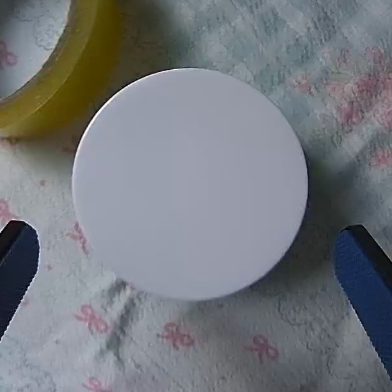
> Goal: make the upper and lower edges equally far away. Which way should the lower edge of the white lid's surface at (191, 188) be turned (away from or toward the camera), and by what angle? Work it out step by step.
Normal (right, down, forward): (-0.01, 0.12, -0.99)
Result: turn it toward the camera by 6°
